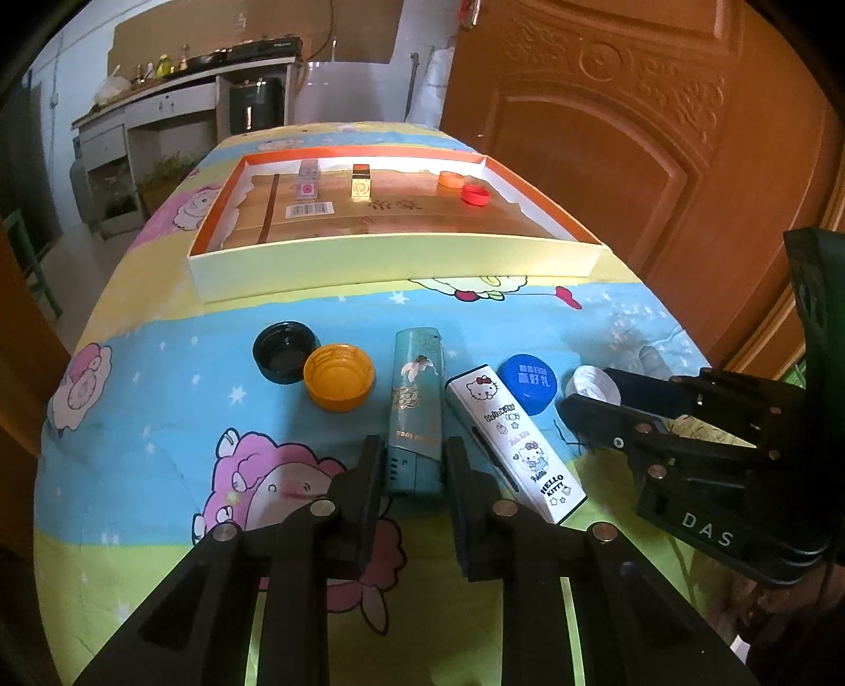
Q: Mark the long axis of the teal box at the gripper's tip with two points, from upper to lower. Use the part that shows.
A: (x=419, y=327) and (x=413, y=495)
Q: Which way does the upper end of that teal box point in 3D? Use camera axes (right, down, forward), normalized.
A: [0.02, -0.73, 0.68]
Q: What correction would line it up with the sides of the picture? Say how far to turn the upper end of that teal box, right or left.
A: turn it left by 2°
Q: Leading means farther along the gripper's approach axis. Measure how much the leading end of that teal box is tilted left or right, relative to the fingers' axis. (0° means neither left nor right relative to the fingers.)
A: right by 3°
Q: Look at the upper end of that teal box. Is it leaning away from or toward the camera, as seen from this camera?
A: away from the camera
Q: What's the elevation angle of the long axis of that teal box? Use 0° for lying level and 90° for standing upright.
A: 0°
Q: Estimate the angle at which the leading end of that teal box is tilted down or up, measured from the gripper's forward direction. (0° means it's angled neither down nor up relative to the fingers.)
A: up by 35°
